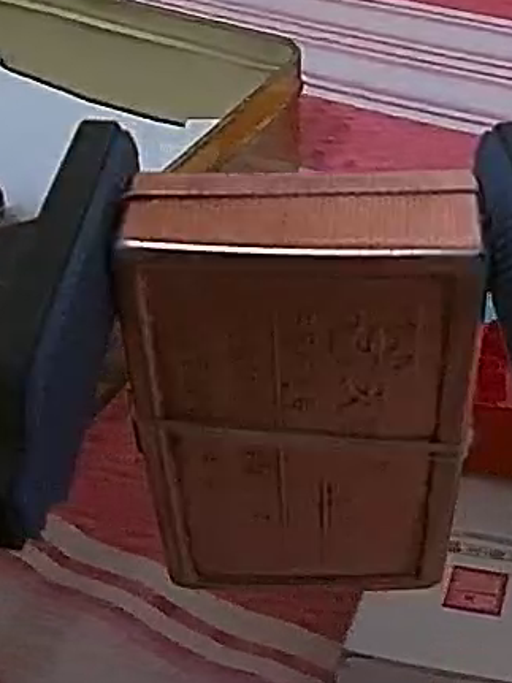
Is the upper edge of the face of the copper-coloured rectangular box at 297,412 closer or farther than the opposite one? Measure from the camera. Closer
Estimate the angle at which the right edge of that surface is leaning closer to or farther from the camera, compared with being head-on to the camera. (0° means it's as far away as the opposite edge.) 0°
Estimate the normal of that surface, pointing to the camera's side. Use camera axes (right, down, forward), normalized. (-0.04, 0.60, -0.80)
